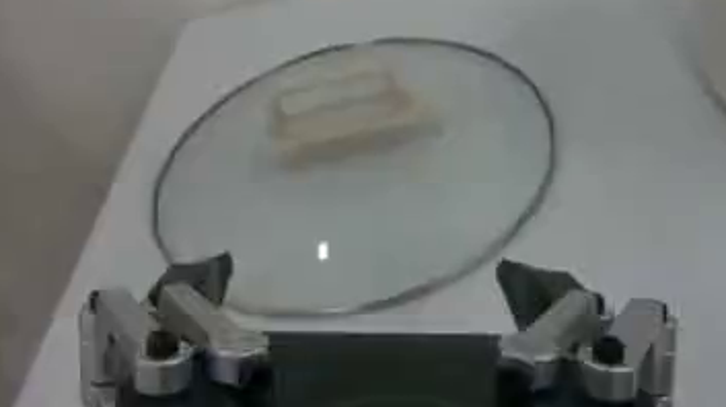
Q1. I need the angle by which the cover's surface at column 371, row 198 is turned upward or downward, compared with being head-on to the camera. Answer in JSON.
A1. {"direction": "up", "degrees": 46}

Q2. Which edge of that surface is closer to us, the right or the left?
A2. Right

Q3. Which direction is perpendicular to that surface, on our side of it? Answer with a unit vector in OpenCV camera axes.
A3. x=-0.22, y=-0.70, z=-0.68

